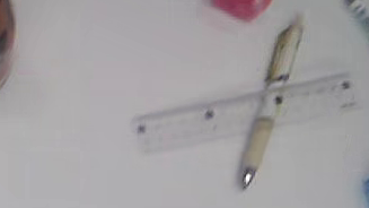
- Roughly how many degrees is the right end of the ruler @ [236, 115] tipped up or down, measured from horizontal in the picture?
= up by 12°
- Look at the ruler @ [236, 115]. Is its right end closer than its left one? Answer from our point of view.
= no
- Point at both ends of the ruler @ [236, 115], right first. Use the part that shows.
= [354, 89] and [135, 137]
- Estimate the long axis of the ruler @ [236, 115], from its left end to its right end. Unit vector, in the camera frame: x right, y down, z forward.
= (0.88, -0.17, 0.43)
